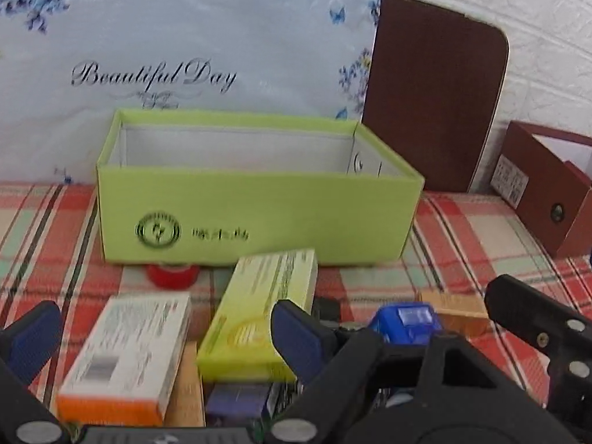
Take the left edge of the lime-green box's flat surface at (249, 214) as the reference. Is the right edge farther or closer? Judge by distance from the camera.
Farther.
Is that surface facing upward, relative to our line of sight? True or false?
False.
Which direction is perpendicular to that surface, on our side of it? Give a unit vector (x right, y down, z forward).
(0.24, 0.55, -0.80)
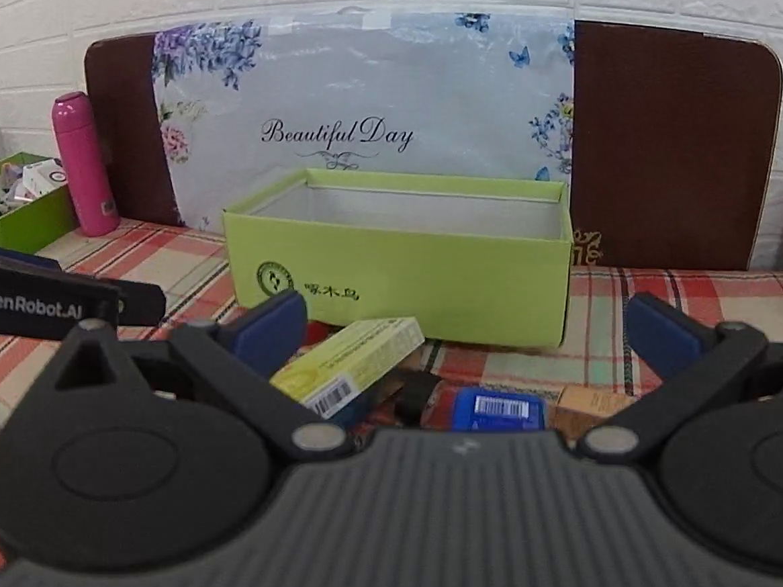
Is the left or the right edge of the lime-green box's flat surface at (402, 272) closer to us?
Right.
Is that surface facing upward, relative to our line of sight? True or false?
False.
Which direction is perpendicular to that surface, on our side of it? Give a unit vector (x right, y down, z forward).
(-0.30, 0.50, -0.82)
